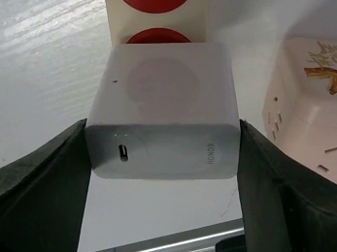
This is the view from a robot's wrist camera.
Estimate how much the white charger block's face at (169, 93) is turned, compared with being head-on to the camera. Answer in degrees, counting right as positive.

-5

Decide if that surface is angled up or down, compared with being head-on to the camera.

up

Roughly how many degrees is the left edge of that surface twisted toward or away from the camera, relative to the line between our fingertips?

away by 2 degrees

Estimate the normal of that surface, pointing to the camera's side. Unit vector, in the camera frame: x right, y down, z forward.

[-0.06, -0.73, -0.68]

